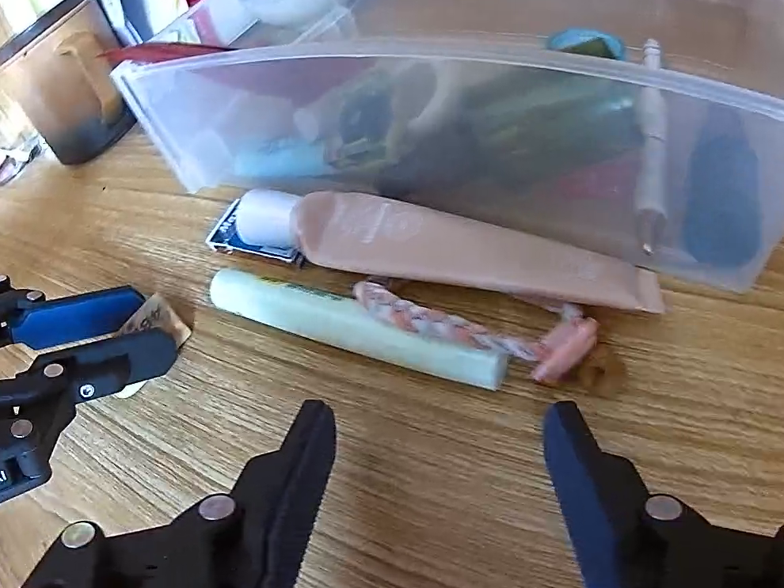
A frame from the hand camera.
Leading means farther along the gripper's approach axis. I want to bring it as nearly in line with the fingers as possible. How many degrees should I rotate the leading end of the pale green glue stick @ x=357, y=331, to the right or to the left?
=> turn it right by 67°
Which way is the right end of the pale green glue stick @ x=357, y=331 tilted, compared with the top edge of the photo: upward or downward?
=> down
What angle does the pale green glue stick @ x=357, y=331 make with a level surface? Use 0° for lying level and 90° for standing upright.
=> 3°
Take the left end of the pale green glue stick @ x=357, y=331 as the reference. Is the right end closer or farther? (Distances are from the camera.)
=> closer
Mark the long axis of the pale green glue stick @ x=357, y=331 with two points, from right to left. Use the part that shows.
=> x=503, y=380 and x=213, y=278
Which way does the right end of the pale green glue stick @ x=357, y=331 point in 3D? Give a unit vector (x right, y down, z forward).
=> x=0.87, y=0.26, z=-0.41
